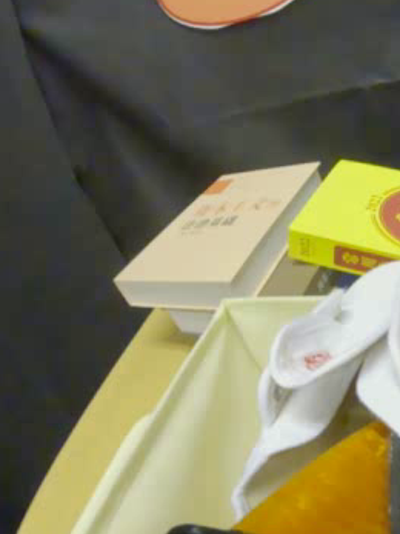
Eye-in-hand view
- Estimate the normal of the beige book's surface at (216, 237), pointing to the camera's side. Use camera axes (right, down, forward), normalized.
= [-0.40, -0.80, -0.44]
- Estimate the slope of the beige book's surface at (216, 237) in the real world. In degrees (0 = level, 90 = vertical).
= 3°
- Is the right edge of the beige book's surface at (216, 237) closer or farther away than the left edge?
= closer
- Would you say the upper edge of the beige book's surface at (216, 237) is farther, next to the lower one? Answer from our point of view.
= yes
